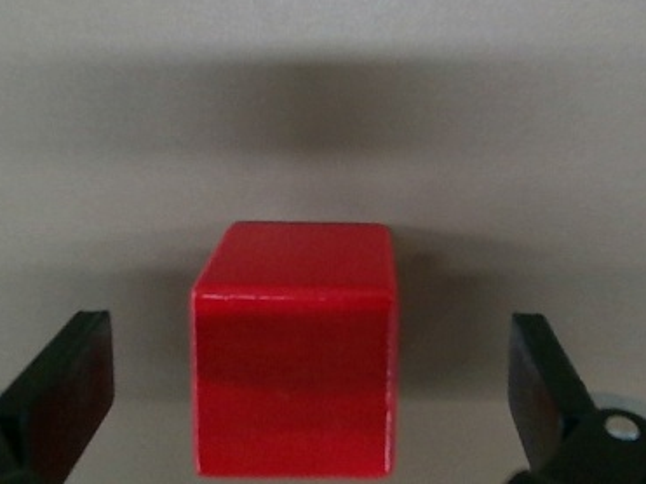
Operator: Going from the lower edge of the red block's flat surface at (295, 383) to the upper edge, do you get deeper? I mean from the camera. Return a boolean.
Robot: false
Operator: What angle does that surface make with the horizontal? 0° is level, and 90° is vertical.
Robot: 2°
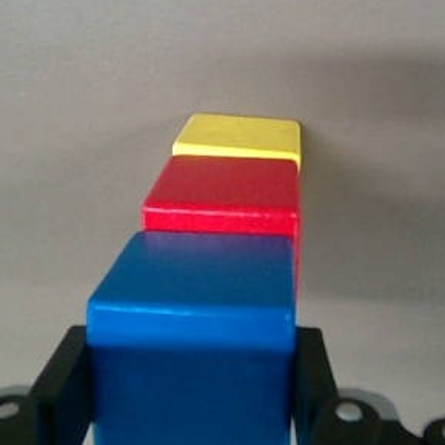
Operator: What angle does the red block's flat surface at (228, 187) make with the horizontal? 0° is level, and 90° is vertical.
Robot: 90°
